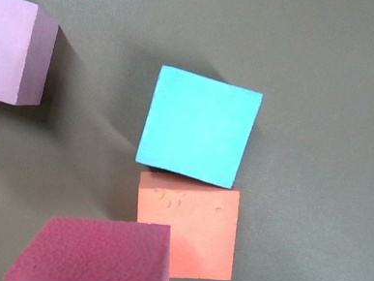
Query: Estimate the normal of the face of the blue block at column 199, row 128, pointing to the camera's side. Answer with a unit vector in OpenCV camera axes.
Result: (0.08, 0.10, -0.99)
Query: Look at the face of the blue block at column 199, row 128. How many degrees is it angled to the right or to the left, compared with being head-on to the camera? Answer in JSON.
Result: {"direction": "right", "degrees": 7}
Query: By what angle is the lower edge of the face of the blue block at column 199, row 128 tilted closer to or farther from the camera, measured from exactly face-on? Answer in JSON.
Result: {"direction": "farther", "degrees": 4}
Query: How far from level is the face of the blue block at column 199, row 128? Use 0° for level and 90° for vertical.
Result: 1 degree
